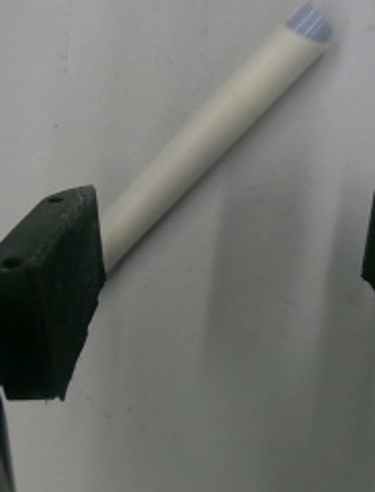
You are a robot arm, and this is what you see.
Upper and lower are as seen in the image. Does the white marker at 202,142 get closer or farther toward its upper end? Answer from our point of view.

Closer.

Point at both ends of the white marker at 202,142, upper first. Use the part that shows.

324,18 and 92,256

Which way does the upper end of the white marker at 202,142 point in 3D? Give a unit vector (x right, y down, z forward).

x=0.68, y=-0.64, z=-0.36

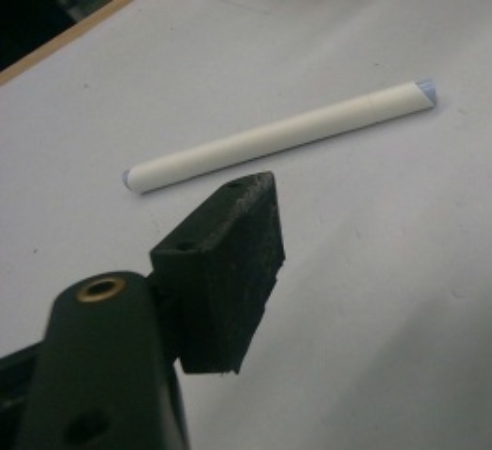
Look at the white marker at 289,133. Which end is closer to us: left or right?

Right.

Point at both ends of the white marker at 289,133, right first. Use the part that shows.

434,90 and 125,183

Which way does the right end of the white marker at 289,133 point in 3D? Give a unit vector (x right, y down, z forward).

x=0.87, y=-0.26, z=-0.42

